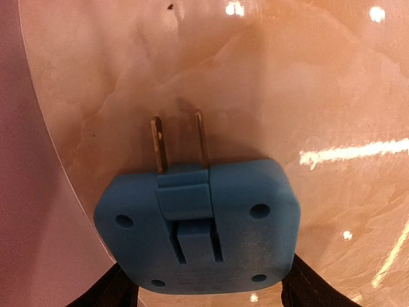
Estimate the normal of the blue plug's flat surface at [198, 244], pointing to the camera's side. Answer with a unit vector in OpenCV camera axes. [-0.04, 0.44, -0.90]
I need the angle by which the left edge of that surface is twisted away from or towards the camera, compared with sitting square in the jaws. away from the camera by 2°
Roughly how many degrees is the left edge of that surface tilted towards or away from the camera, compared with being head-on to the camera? away from the camera by 5°
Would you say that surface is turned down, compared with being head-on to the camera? yes
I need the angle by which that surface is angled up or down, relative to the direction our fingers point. 0°
